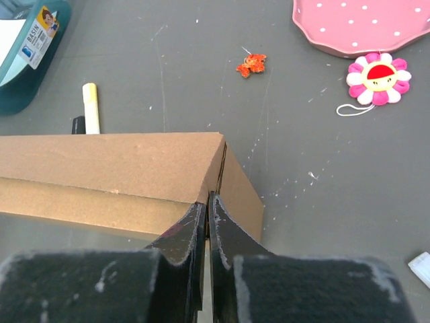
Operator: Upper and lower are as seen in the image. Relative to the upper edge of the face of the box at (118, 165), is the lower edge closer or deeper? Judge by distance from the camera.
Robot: Closer.
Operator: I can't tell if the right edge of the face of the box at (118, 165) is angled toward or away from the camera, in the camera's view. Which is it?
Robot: Toward the camera.
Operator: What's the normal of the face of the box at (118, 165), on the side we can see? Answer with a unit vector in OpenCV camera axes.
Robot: (-0.25, -0.63, -0.73)
